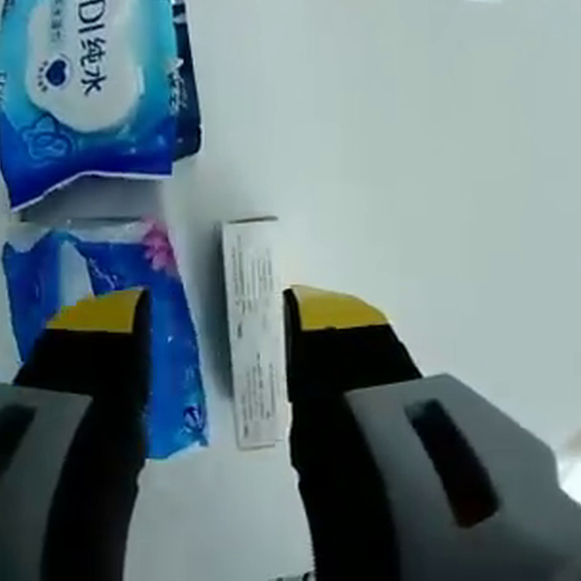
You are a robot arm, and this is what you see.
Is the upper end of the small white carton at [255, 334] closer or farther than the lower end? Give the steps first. Ends: upper [248, 219]; lower [260, 447]
Axis, lower to upper (right, down, forward): [-0.07, -0.98, -0.17]
Result: closer
